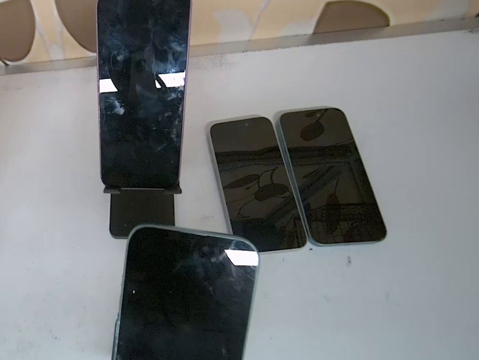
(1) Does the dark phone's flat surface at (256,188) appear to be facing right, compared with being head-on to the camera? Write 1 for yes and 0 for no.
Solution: 1
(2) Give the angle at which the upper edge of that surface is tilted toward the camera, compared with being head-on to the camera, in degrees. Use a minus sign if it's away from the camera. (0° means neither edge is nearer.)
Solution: -25
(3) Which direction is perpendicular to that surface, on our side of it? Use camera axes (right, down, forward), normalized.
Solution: x=0.26, y=-0.42, z=-0.87
